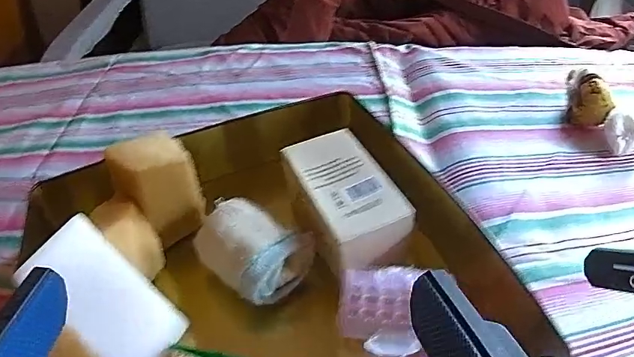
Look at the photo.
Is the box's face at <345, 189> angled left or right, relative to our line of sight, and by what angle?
2 degrees left
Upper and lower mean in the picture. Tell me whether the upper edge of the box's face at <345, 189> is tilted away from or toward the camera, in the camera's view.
away from the camera
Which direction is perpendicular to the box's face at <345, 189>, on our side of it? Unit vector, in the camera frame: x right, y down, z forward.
[-0.07, -0.73, -0.68]
